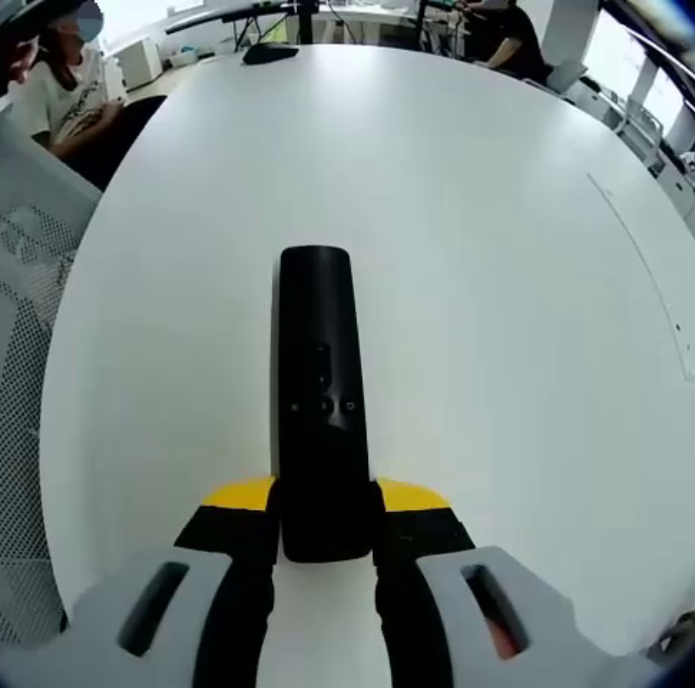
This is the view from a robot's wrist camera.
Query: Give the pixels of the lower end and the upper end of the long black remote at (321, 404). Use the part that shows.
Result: (331, 561) and (312, 246)
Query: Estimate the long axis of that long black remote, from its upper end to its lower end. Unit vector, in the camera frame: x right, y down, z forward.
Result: x=0.09, y=0.92, z=-0.38
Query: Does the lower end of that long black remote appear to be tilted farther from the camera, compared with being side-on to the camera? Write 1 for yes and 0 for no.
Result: 0
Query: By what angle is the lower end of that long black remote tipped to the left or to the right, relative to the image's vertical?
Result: to the right by 4°
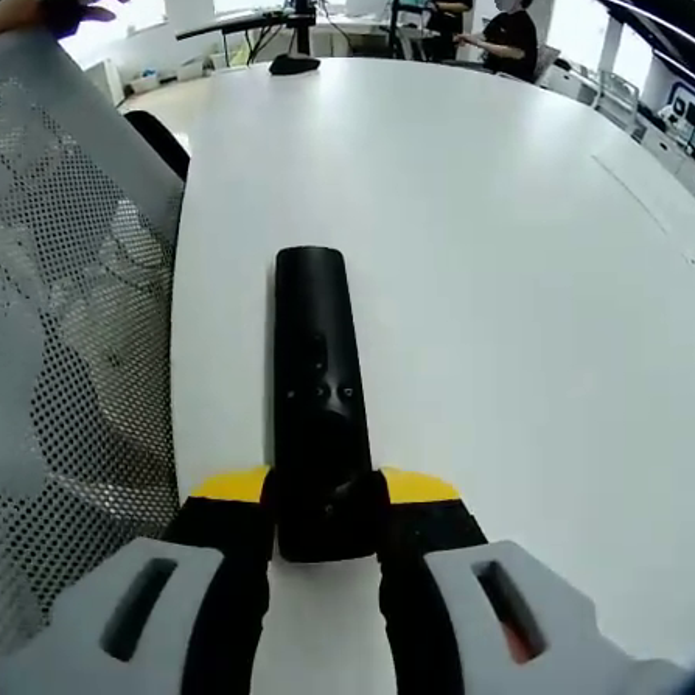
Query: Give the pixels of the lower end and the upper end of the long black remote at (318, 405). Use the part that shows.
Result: (327, 561) and (310, 247)
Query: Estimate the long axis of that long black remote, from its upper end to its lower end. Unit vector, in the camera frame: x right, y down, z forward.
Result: x=0.09, y=0.89, z=-0.45
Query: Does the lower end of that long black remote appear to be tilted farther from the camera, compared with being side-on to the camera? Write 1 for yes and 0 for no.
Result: 0
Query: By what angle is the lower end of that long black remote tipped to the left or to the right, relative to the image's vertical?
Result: to the right by 3°
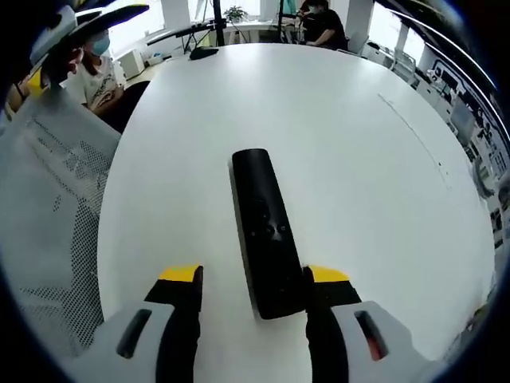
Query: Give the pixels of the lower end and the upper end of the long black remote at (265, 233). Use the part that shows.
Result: (284, 316) and (246, 149)
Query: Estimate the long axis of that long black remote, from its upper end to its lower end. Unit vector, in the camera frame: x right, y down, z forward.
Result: x=0.20, y=0.86, z=-0.47
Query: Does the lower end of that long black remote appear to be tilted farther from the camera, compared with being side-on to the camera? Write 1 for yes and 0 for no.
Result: 0
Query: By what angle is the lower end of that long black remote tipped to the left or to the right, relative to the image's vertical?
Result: to the right by 13°
